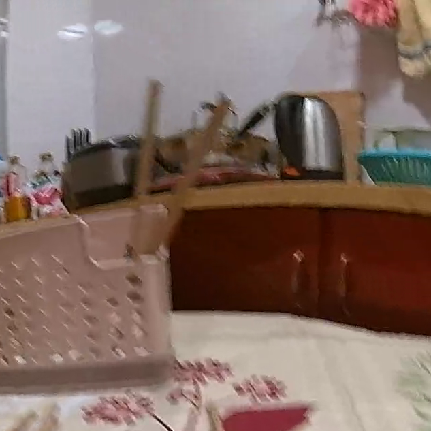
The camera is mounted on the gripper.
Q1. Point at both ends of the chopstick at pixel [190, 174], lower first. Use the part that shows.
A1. [158, 253] and [225, 98]

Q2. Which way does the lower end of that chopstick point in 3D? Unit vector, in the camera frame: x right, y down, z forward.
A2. x=-0.39, y=0.91, z=0.14

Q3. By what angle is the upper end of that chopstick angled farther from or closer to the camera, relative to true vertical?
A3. 10 deg closer

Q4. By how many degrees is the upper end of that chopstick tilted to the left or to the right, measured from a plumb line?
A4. 25 deg right

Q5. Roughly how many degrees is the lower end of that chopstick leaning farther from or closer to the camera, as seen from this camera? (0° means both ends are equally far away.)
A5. 4 deg farther

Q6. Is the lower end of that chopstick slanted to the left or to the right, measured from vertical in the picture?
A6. left

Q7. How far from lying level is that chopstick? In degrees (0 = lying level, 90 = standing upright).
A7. 63 deg

